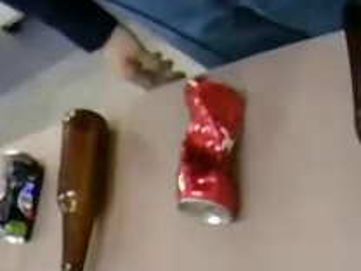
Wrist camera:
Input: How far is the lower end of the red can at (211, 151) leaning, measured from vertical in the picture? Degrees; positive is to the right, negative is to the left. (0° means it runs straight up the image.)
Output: -6
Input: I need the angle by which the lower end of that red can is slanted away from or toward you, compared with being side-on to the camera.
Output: 22° toward me
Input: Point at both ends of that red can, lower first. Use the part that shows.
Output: (202, 221) and (217, 80)
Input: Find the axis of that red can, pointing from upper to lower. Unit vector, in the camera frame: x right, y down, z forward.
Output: x=-0.17, y=0.91, z=-0.38
